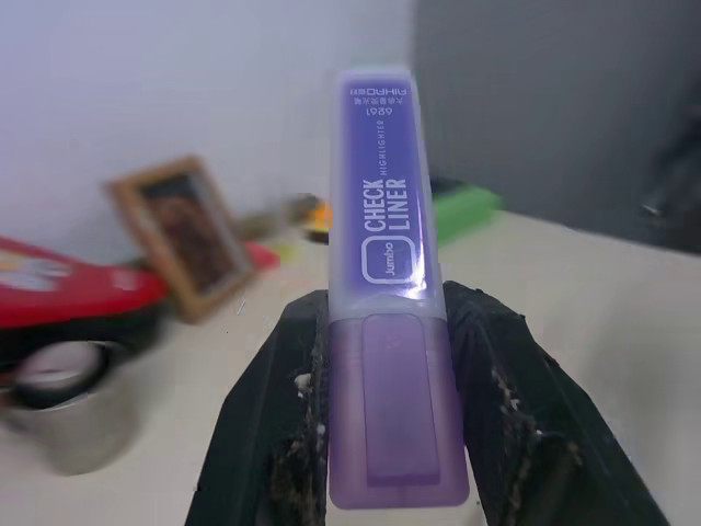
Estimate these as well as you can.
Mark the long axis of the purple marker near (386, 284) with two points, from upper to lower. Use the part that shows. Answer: (377, 70) and (394, 507)
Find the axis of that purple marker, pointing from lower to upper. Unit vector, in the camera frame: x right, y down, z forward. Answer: x=0.01, y=-0.85, z=0.53
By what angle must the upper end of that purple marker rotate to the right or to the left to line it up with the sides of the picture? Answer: turn it right by 2°
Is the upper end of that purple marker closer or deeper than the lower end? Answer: deeper
